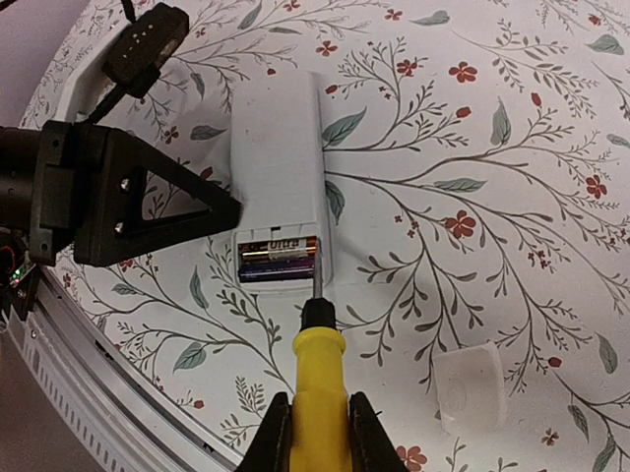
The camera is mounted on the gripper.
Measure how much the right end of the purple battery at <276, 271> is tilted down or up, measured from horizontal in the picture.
up by 5°

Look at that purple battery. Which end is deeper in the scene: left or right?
left

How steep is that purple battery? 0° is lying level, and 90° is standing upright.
3°

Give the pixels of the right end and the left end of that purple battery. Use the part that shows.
<315, 267> and <238, 274>

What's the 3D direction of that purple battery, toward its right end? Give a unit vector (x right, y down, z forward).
x=0.96, y=-0.12, z=-0.23

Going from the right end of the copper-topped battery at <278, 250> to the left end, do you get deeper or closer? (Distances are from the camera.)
deeper

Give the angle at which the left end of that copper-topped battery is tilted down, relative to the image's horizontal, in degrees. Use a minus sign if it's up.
6

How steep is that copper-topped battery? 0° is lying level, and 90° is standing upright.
2°

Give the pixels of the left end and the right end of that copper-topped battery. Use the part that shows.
<239, 254> and <317, 245>

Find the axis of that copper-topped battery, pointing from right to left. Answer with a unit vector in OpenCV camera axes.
x=-0.96, y=0.12, z=0.24

